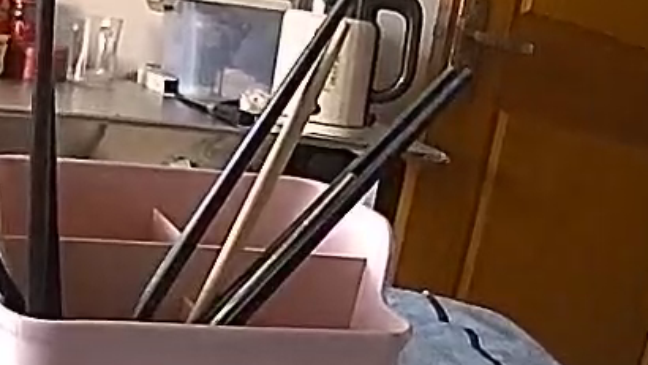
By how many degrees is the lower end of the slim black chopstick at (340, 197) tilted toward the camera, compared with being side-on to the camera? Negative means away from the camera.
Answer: 5
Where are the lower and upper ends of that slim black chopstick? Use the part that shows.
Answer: (214, 331) and (466, 65)
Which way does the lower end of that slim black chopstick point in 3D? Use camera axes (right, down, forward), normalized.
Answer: x=-0.68, y=0.73, z=-0.08
